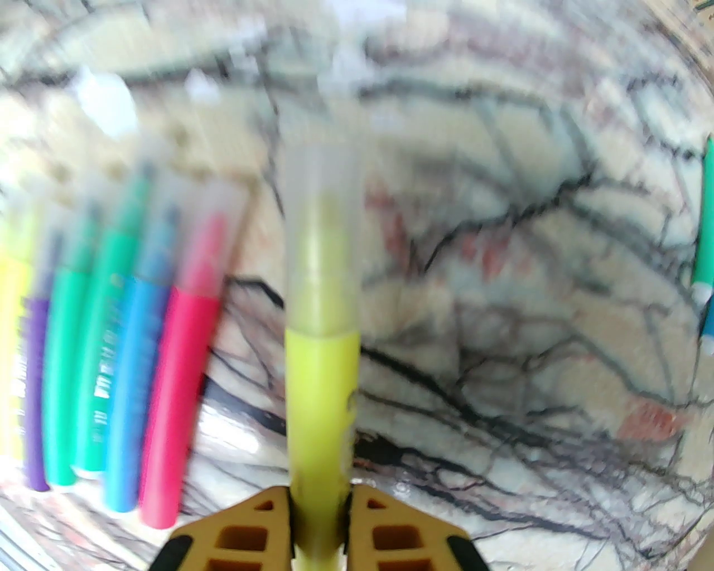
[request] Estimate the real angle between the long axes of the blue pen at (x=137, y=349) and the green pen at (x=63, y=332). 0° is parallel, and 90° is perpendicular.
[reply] 1 degree
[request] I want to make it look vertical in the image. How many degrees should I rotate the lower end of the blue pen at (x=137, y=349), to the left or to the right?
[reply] turn it 10 degrees to the right
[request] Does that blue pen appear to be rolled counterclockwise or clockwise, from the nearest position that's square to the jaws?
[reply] clockwise
